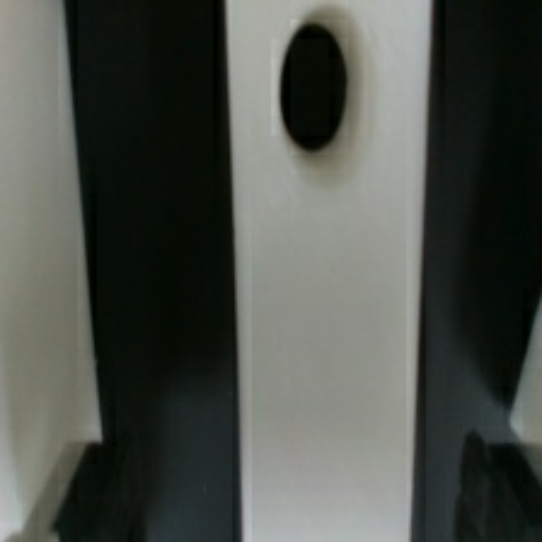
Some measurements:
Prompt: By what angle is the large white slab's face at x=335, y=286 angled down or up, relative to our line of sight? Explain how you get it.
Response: Normal (right, down, forward): (-0.02, 0.26, -0.97)
Result: down by 16°

